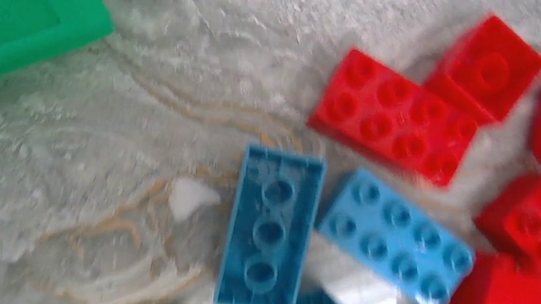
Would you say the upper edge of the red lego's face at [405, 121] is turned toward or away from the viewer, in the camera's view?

away

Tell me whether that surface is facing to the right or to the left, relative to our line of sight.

right

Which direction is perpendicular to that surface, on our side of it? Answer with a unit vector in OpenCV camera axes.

(0.10, -0.08, -0.99)

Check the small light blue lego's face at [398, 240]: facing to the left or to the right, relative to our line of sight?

right

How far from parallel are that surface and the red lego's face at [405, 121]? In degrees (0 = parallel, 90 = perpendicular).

2 degrees

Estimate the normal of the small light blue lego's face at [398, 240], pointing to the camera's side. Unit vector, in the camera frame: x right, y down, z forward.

(0.12, -0.10, -0.99)

